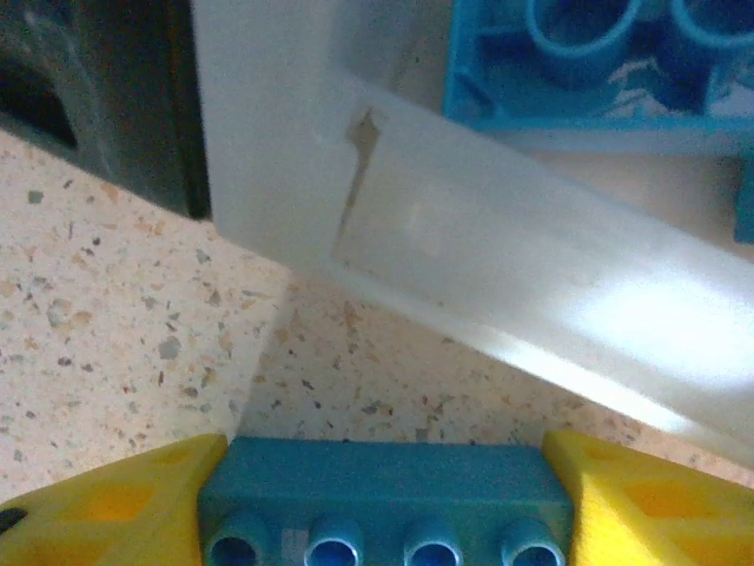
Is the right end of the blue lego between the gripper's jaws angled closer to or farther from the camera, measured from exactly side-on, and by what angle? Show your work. Ends: right x=571, y=501; left x=198, y=500
Axis, left to right (right, down, forward): (1.00, 0.00, -0.02)
Result: 0 deg
